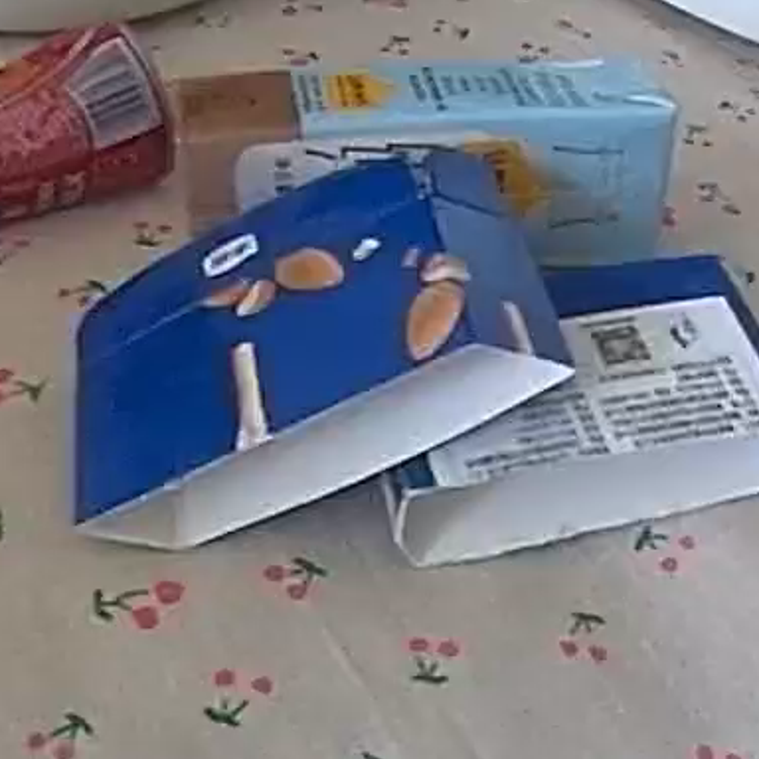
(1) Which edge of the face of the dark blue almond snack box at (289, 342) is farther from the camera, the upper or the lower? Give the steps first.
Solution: Normal (right, down, forward): x=-0.43, y=-0.59, z=-0.69
Result: upper
